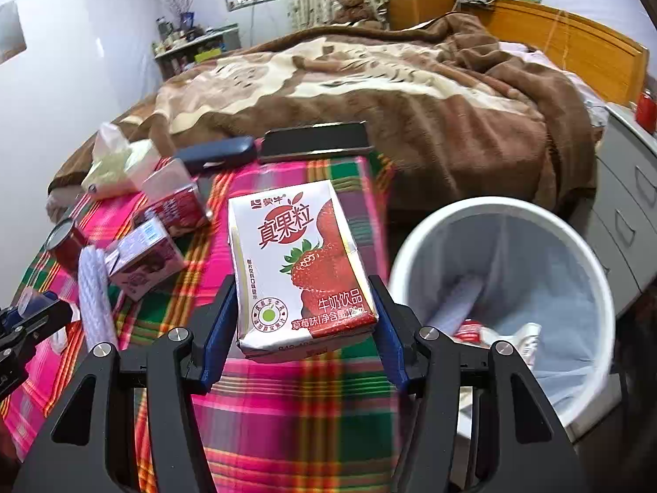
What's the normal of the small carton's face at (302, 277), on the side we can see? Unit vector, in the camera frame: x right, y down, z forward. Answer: (-0.01, -0.48, -0.88)
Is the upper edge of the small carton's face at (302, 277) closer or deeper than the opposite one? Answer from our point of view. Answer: deeper
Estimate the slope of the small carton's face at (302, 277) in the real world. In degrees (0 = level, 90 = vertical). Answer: 12°
